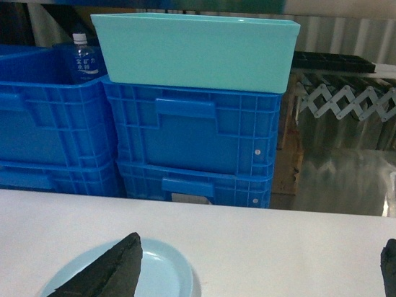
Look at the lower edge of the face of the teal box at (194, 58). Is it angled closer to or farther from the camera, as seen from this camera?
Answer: Farther.
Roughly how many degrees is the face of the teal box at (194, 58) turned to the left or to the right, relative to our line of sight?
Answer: Left by 13°.
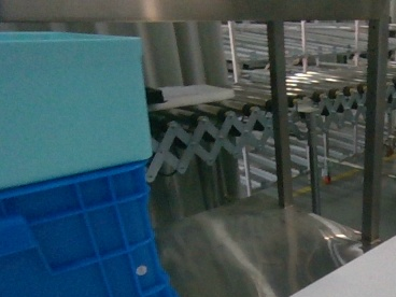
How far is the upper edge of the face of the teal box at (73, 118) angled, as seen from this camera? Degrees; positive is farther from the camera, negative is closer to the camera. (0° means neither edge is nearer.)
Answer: -9
